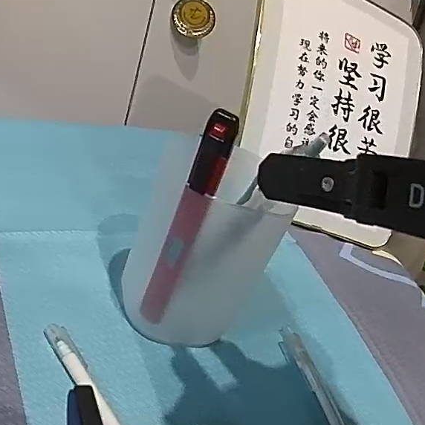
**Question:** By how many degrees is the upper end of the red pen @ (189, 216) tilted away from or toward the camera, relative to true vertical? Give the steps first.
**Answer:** Ends: upper (228, 111); lower (146, 320)
Axis, lower to upper (right, down, forward): [0.35, -0.79, -0.50]
Up: [0.36, -0.81, -0.47]
Result: Toward by 2 deg.

